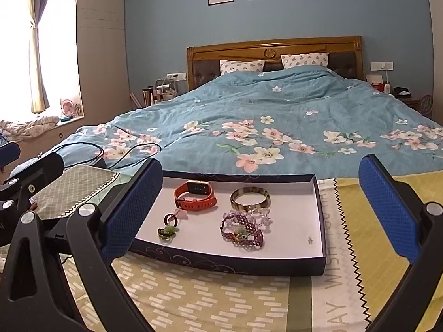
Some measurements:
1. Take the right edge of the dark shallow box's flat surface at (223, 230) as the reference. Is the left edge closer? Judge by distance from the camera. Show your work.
Normal (right, down, forward): (-0.11, -0.89, -0.44)
Result: no
